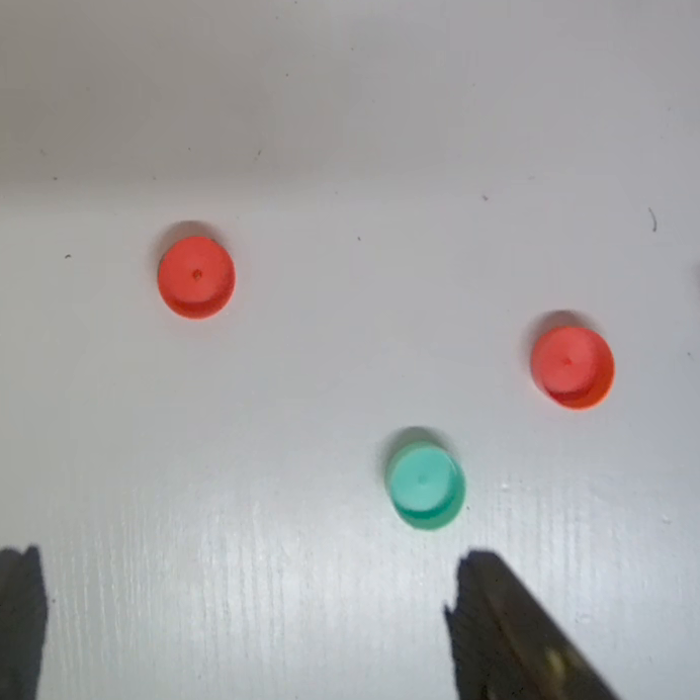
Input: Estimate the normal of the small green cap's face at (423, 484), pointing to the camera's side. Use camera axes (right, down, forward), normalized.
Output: x=0.15, y=0.18, z=-0.97
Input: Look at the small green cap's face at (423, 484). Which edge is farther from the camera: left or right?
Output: the right edge
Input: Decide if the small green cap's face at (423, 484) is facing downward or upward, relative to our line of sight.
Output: downward
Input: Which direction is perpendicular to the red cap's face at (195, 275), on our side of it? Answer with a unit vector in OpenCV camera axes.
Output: x=0.15, y=0.18, z=-0.97
